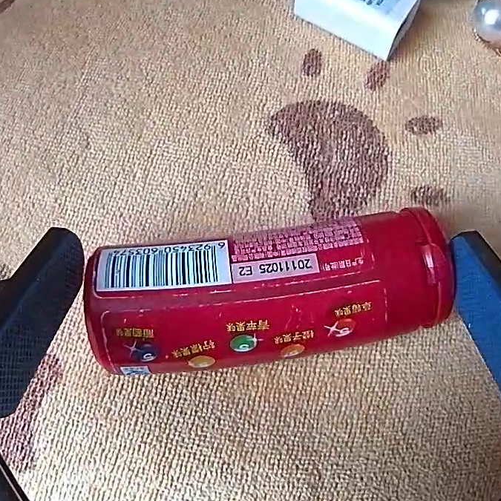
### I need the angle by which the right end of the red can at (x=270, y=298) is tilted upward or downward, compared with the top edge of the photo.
10° upward

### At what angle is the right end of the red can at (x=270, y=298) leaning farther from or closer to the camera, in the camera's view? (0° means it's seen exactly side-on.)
6° farther from the camera

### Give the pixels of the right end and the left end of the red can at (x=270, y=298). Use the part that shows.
(x=450, y=256) and (x=85, y=319)

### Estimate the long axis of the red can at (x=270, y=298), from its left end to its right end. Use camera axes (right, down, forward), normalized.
x=0.99, y=-0.16, z=0.06

